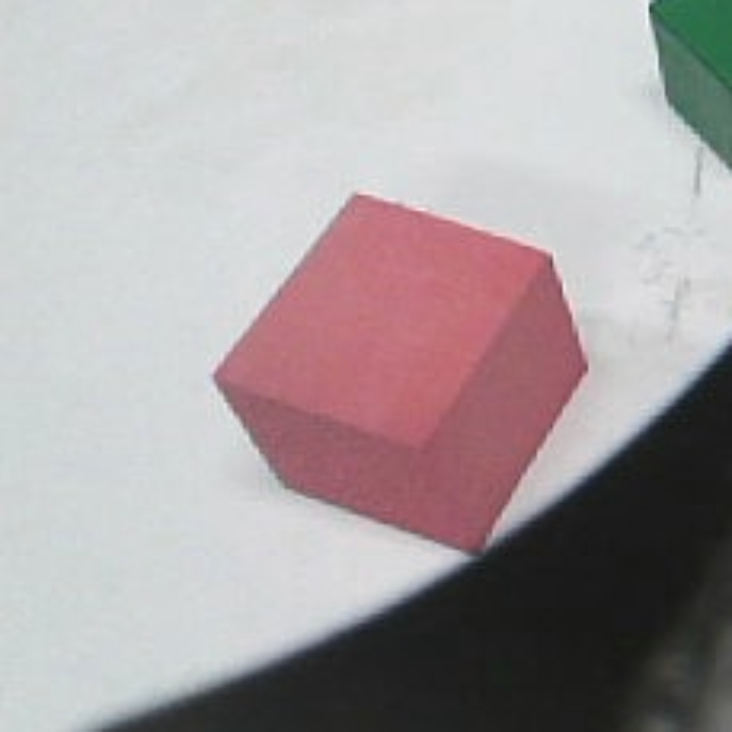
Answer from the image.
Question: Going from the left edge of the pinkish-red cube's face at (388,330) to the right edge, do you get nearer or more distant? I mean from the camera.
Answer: Nearer.

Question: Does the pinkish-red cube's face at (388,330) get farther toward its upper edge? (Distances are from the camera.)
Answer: Yes.

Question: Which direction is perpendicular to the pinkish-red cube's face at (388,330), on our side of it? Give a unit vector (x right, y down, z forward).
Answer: [-0.27, -0.52, -0.81]

